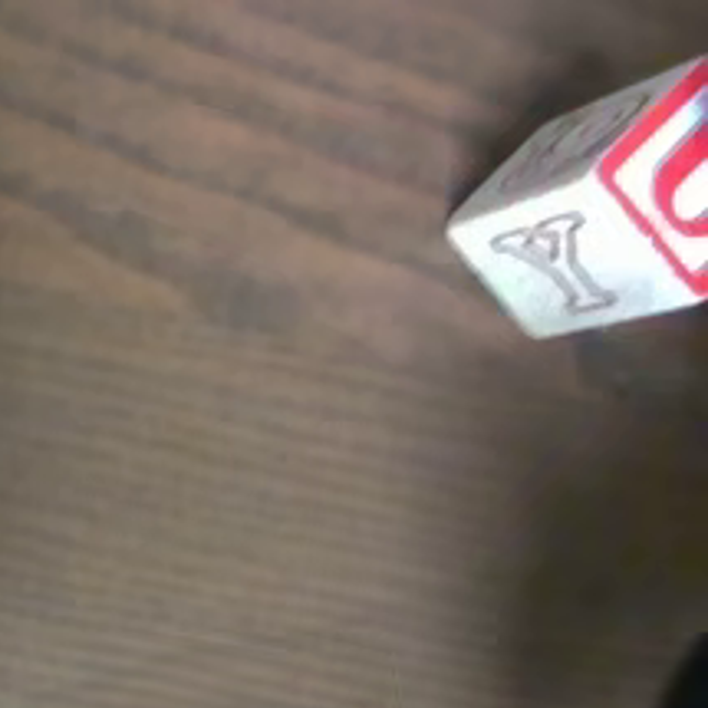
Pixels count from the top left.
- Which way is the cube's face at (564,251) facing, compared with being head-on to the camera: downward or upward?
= Down
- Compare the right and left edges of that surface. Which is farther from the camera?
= Left
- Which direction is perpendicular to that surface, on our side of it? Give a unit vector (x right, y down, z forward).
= (-0.54, 0.63, -0.56)
